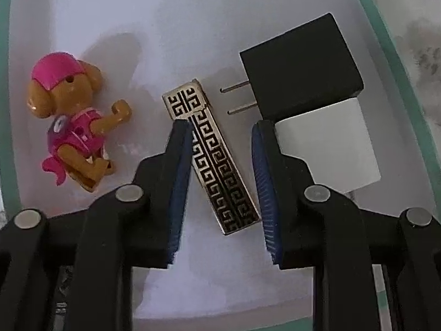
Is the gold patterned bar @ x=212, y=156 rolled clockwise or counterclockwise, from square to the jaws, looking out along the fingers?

Counterclockwise.

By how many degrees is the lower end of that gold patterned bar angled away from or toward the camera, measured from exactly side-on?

Toward by 6 degrees.

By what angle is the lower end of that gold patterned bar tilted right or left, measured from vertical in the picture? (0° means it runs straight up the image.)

Right by 22 degrees.

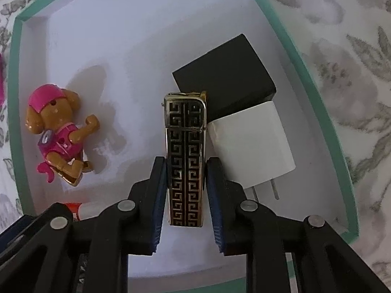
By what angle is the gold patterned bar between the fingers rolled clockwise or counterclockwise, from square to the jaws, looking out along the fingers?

Counterclockwise by 1 degree.

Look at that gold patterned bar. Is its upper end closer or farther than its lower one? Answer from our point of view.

Closer.

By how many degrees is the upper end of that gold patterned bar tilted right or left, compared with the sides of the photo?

0 degrees.

